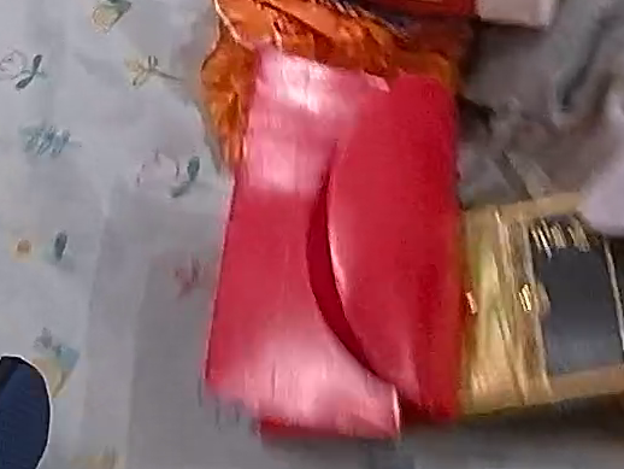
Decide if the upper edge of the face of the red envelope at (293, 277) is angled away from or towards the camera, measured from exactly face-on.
away from the camera

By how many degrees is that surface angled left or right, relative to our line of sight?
15° right

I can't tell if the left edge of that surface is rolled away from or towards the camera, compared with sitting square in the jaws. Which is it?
towards the camera

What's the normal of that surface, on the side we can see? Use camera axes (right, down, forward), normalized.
(0.28, -0.29, -0.91)

